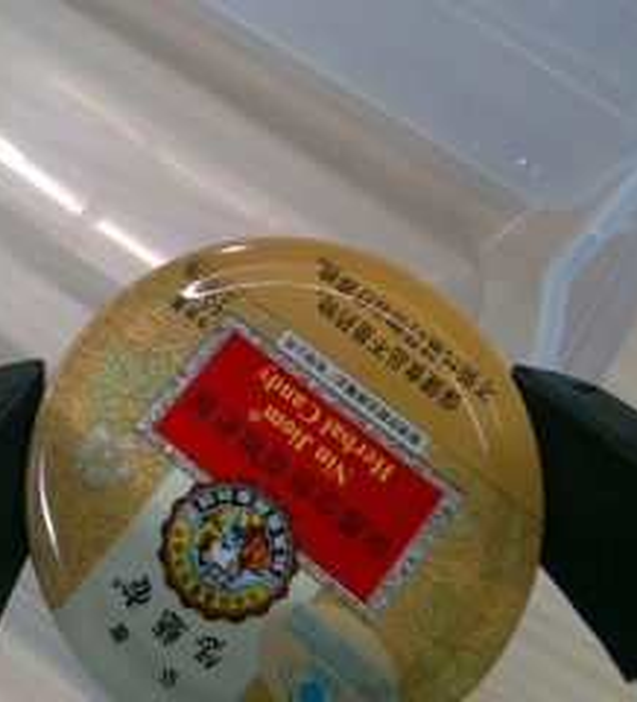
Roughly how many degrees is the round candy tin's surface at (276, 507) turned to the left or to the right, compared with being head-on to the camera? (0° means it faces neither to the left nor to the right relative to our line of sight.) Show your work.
Normal (right, down, forward): (0.16, -0.17, -0.97)
Result: 5° right
